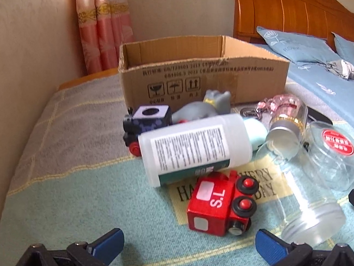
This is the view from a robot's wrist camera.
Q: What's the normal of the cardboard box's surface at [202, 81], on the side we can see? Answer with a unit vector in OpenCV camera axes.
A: (0.27, 0.56, -0.78)
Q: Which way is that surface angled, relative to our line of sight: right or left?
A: right
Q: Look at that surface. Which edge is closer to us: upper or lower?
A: upper
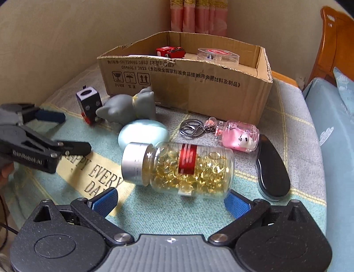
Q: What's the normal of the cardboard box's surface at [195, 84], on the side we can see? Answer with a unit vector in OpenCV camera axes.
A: (-0.39, 0.66, -0.65)
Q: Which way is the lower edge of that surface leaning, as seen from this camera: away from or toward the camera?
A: away
